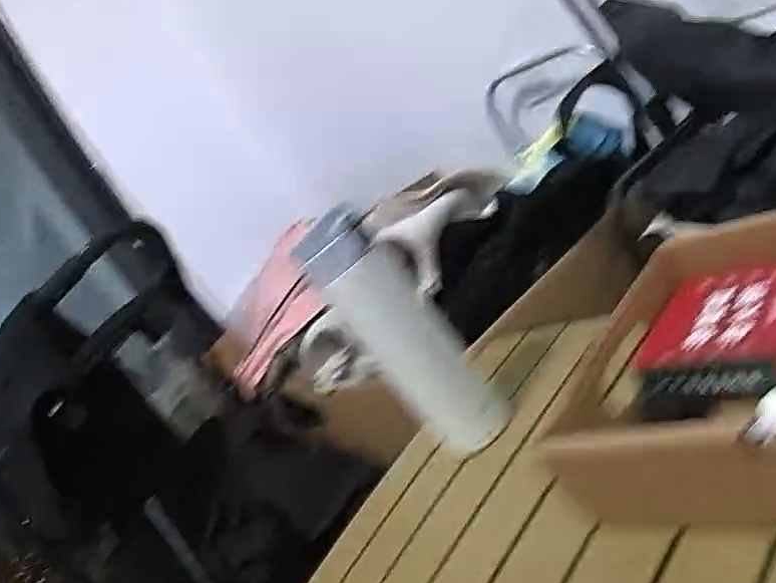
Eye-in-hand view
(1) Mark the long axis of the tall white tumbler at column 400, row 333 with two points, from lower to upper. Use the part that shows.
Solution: column 488, row 443 and column 314, row 223
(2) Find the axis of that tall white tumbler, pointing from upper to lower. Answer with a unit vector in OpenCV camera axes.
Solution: [0.60, 0.77, 0.19]
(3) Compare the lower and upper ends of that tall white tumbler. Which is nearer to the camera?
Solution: upper
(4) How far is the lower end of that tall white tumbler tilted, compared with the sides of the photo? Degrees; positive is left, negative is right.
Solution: -38
